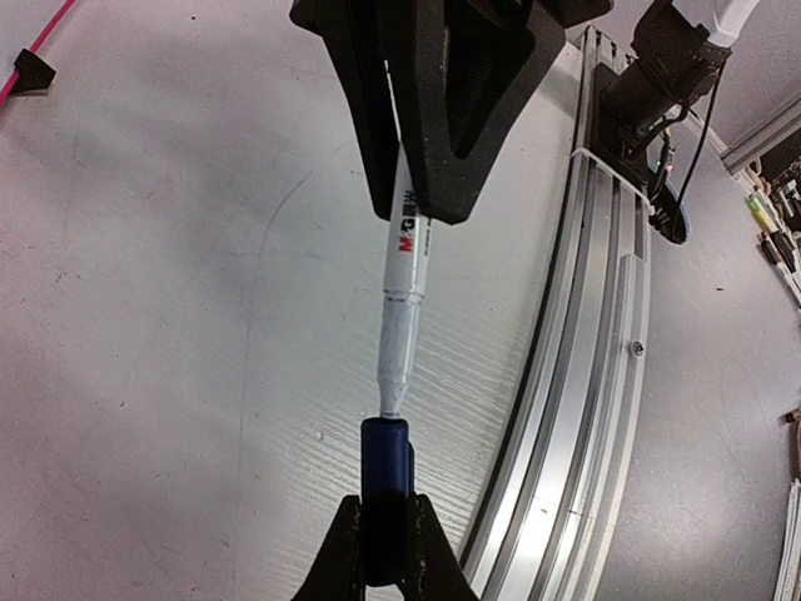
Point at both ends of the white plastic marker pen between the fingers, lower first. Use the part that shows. (392, 418) and (411, 147)
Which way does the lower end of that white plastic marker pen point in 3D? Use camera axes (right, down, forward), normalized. (-0.07, 1.00, -0.06)
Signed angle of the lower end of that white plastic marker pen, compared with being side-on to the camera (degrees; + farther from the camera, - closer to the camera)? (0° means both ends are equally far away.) -7
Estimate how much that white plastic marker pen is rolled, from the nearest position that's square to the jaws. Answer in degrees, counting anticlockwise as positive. -5
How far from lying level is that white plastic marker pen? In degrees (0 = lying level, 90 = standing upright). 19°.
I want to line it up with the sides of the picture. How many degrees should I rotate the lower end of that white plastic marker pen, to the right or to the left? Turn it to the right by 4°.
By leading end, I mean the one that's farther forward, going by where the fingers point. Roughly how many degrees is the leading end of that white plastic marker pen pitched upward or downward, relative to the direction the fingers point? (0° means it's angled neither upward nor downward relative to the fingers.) Upward by 60°.
